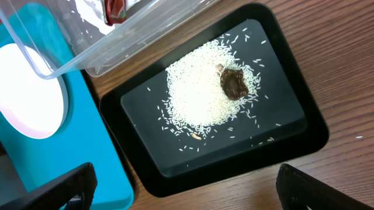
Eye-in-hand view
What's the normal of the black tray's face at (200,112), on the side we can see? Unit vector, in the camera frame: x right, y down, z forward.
x=-0.28, y=0.26, z=-0.92
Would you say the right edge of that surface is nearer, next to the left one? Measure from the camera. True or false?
true
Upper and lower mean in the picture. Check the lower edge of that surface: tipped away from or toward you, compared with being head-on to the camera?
away
